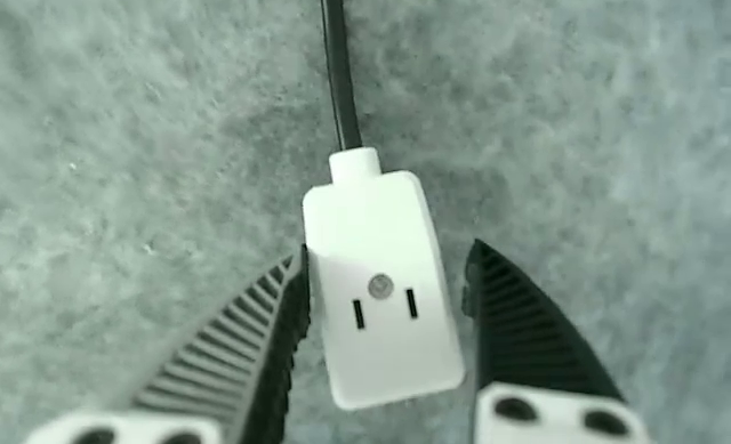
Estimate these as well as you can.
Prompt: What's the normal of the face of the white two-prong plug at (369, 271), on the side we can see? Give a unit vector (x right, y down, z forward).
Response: x=-0.07, y=-0.07, z=-0.99

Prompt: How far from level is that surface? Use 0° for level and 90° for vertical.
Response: 15 deg

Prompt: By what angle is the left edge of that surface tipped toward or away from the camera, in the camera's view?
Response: away from the camera by 4 deg

